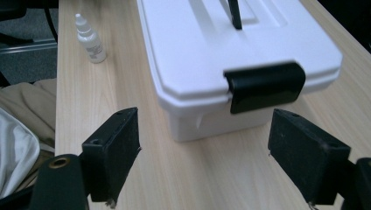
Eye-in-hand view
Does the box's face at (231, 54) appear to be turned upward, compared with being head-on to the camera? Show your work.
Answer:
Normal (right, down, forward): x=0.07, y=-0.48, z=-0.87
Result: Yes.
